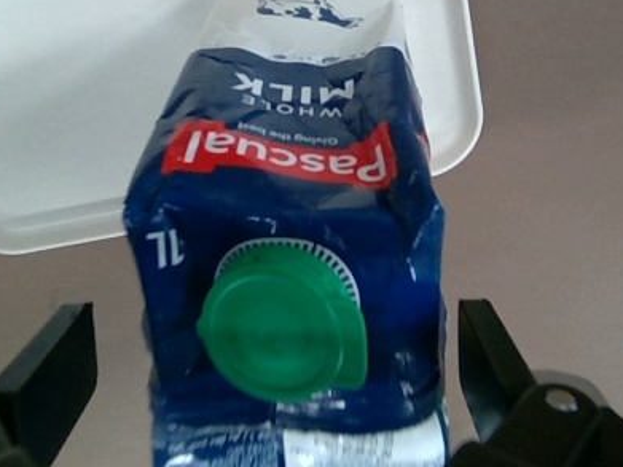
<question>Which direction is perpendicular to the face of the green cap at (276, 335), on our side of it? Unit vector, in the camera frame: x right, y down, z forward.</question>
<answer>x=-0.08, y=0.41, z=-0.91</answer>
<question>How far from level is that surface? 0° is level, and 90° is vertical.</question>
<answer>13 degrees.</answer>
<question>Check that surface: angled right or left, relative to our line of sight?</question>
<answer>Left.</answer>
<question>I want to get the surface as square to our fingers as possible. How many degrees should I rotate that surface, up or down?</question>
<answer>Turn it up by 4 degrees.</answer>
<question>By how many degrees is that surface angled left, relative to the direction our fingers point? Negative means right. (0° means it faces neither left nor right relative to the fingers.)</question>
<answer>5</answer>
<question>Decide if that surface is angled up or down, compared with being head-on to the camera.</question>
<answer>Down.</answer>
